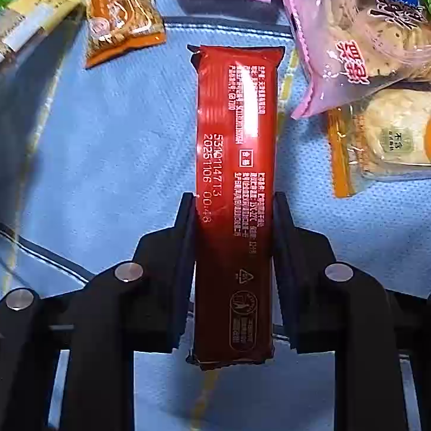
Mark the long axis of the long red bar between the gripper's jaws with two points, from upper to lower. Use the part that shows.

(237,46) and (234,370)

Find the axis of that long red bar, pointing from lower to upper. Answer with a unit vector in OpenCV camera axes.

x=0.01, y=-1.00, z=-0.08

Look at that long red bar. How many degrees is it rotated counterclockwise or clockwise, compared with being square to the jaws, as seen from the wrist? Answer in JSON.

{"direction": "none", "degrees": 0}

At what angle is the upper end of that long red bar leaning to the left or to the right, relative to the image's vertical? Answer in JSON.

{"direction": "none", "degrees": 0}

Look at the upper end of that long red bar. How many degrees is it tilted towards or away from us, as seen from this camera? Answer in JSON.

{"direction": "towards", "degrees": 5}

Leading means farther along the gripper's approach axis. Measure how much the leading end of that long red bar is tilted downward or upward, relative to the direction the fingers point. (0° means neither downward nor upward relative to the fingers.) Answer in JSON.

{"direction": "up", "degrees": 63}

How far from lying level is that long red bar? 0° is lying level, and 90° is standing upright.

2 deg

